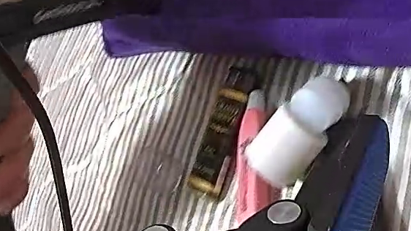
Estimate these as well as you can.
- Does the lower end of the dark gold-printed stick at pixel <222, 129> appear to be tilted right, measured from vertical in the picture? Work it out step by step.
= Ends: lower <203, 193>; upper <244, 66>
Result: no
